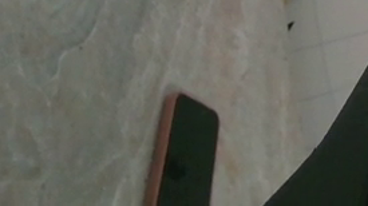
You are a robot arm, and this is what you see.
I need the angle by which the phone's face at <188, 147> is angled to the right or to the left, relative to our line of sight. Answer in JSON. {"direction": "right", "degrees": 52}
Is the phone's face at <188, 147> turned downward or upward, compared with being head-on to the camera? Up.
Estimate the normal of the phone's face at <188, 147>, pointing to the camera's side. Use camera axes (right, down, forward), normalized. [0.77, -0.20, -0.60]
